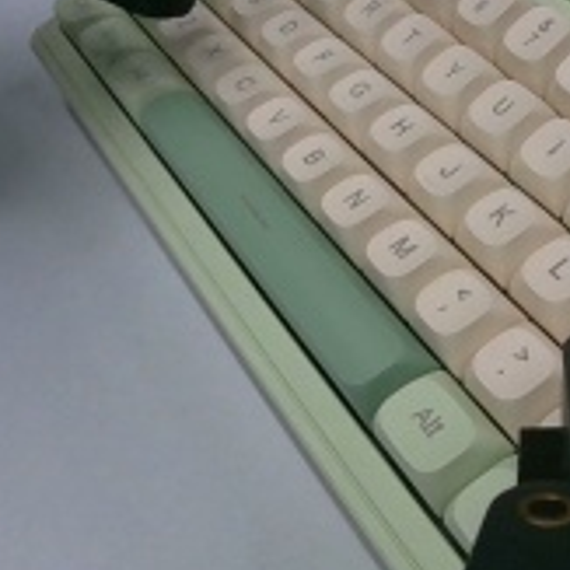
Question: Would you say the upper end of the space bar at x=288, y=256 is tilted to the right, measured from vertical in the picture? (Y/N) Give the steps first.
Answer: Ends: upper x=158, y=99; lower x=404, y=394
Result: N

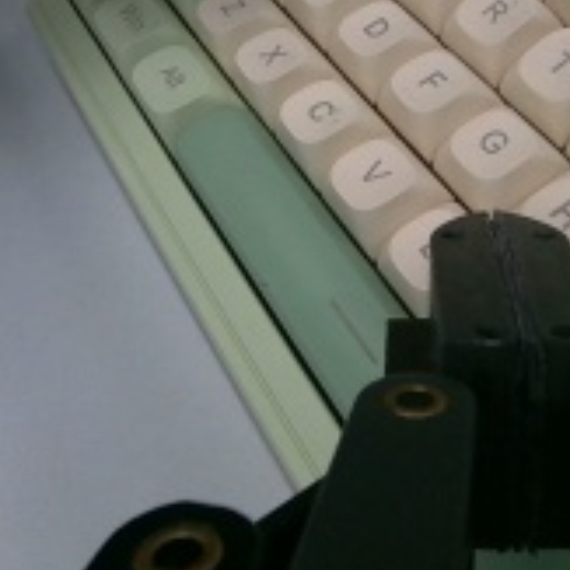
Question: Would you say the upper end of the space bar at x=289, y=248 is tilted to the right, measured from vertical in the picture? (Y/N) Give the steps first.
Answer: Ends: upper x=194, y=108; lower x=383, y=383
Result: N

